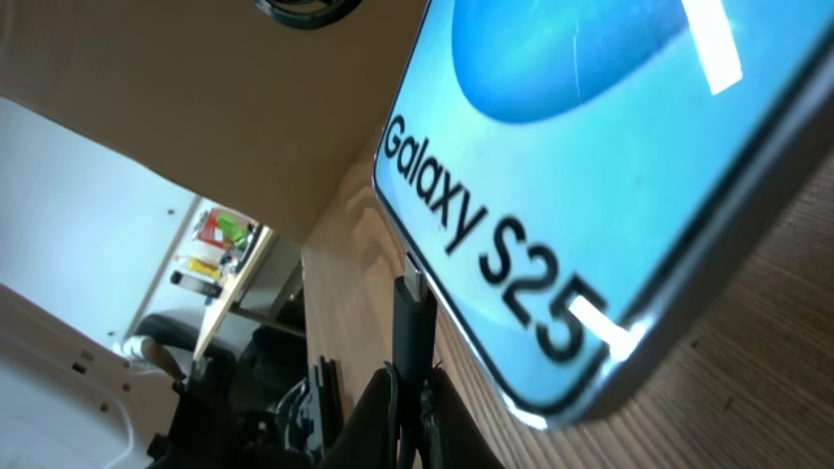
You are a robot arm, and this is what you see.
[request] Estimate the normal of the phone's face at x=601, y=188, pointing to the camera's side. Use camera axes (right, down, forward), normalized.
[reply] x=-0.86, y=-0.17, z=-0.48
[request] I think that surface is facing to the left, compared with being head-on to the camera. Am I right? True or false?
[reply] True
